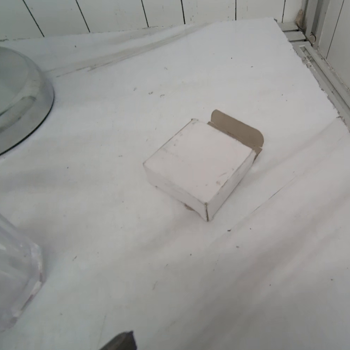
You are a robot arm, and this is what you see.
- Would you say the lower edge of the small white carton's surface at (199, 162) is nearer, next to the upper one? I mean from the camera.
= yes
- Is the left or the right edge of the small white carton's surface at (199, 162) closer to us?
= right
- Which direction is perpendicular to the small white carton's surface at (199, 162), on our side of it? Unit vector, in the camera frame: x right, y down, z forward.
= x=-0.20, y=-0.63, z=-0.75
